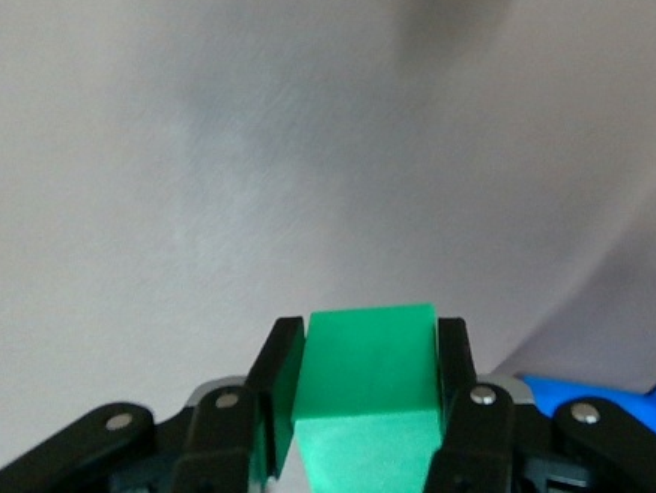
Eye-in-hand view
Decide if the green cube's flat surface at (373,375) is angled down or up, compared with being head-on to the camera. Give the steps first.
Normal (right, down, forward): [-0.14, -0.78, -0.61]
Result: Up
